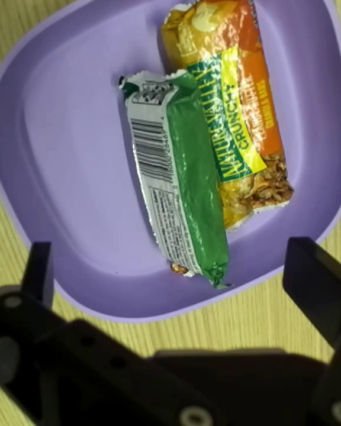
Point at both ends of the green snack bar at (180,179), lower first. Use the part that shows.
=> (205,290) and (155,67)
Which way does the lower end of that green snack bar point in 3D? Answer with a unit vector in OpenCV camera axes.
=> (0.21, 0.87, 0.44)
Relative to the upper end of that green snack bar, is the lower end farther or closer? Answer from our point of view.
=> Farther
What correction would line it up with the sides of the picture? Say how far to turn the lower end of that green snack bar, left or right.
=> Turn it 13° left
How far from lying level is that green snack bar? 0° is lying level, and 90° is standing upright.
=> 3°
